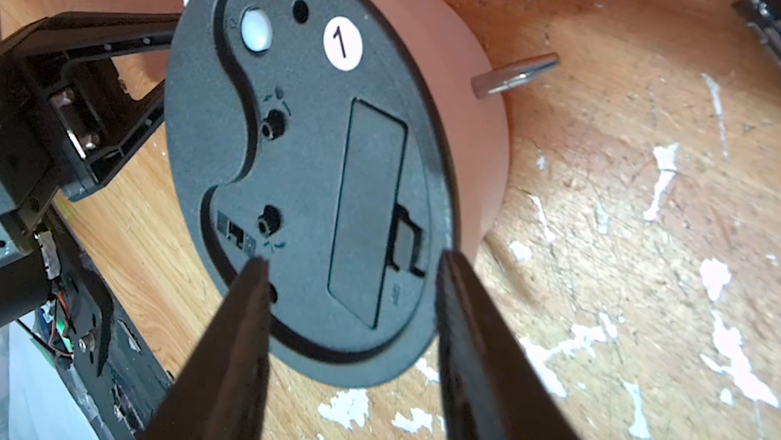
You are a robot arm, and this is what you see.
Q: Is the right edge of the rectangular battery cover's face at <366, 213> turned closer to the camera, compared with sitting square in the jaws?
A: yes
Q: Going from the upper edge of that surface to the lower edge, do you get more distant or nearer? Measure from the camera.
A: more distant
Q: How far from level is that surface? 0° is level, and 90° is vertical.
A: 2°
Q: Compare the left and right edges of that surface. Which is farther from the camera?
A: the left edge
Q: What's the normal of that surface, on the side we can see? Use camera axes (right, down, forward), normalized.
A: (-0.56, 0.37, -0.74)
